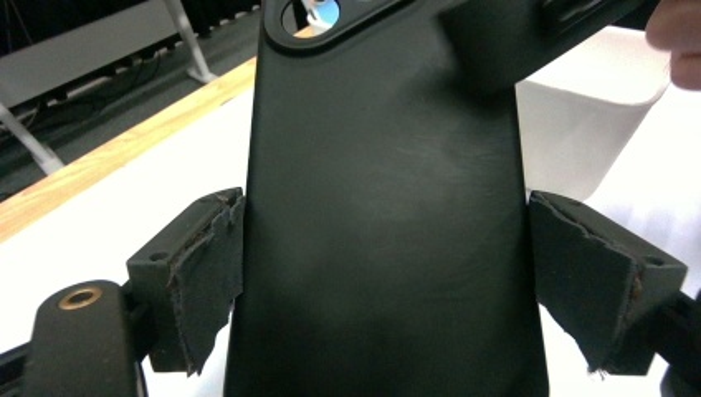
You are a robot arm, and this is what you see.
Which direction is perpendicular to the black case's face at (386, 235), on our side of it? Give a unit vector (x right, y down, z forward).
(0.00, -0.25, -0.97)

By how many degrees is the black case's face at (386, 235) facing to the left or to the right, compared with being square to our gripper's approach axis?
0 deg.

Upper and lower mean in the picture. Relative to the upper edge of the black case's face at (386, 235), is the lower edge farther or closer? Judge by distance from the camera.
Closer.

